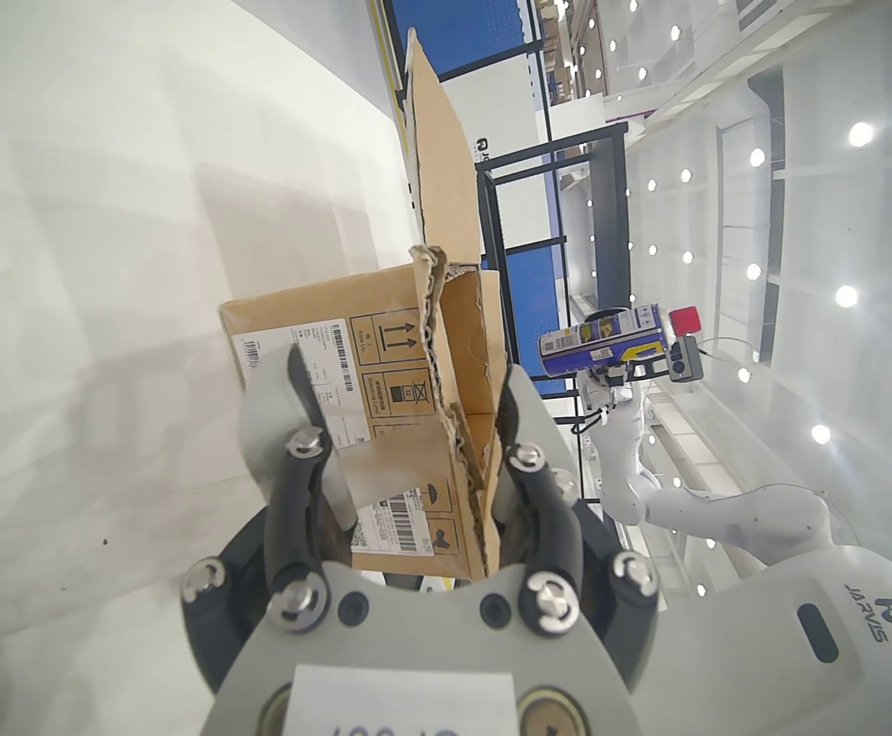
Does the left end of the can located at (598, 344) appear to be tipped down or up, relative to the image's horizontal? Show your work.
Ends: left (540, 358); right (665, 328)
Result: Down.
